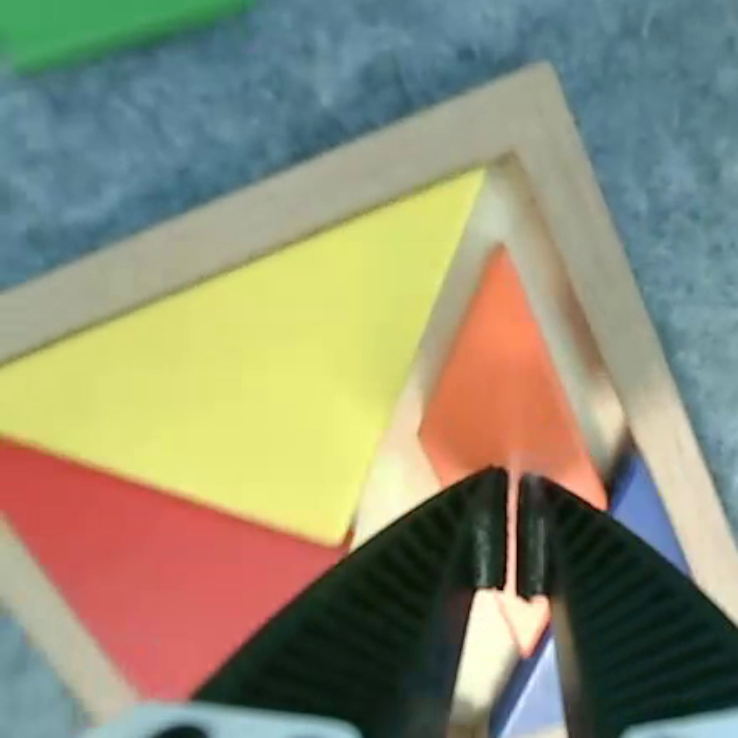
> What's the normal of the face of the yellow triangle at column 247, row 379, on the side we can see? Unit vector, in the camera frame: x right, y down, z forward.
[-0.15, 0.29, -0.95]
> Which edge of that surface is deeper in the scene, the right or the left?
The left edge
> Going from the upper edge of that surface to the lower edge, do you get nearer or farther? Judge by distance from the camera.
Farther
